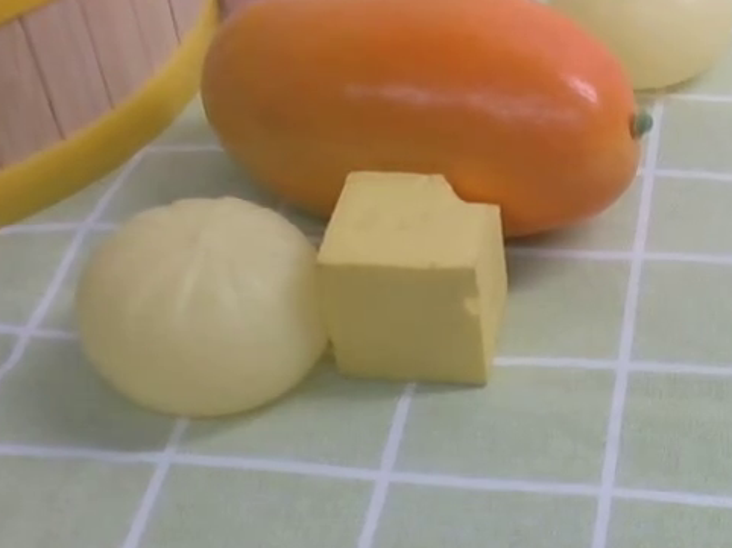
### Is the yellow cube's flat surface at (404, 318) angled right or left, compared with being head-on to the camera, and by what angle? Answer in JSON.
{"direction": "left", "degrees": 15}

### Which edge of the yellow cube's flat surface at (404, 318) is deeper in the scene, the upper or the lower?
lower

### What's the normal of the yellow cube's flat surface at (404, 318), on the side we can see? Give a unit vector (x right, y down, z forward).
x=-0.22, y=0.63, z=-0.75

